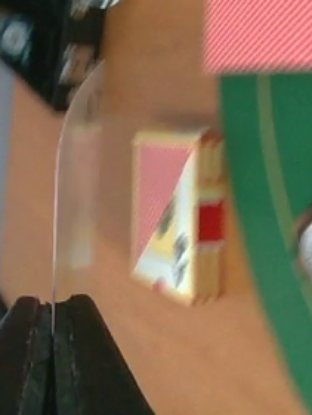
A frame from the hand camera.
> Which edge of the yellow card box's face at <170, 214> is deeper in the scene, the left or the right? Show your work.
Normal (right, down, forward): [-0.84, 0.04, -0.54]
Result: the left edge
